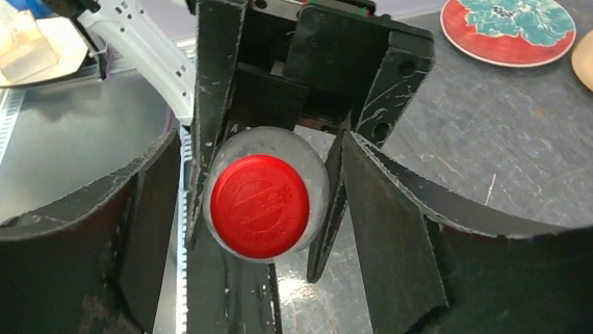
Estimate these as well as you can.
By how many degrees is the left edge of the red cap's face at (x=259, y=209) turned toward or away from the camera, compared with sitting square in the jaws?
2° away

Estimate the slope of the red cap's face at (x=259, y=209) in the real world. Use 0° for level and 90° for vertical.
27°

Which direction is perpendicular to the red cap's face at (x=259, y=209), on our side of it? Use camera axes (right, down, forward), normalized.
x=0.03, y=-0.03, z=-1.00

